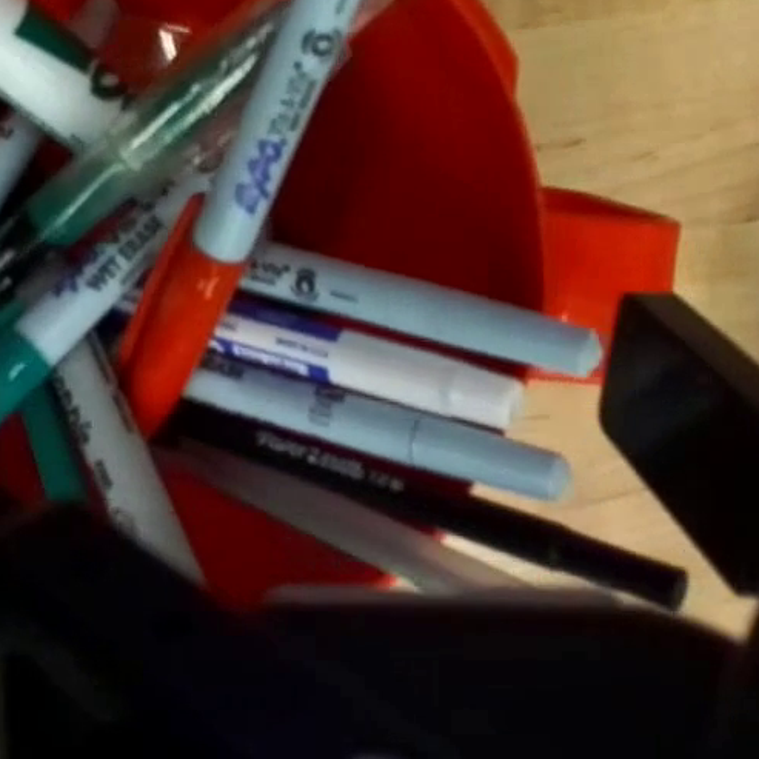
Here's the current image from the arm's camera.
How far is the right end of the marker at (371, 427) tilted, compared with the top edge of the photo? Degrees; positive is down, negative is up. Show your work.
Ends: right (569, 483); left (190, 375)
Result: 16

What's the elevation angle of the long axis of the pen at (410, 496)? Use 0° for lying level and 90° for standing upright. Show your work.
Ends: left (174, 412); right (685, 593)
Axis, right to left (right, down, forward): [-0.88, -0.24, 0.40]
Up: [0.21, 0.29, -0.93]
Result: 40°

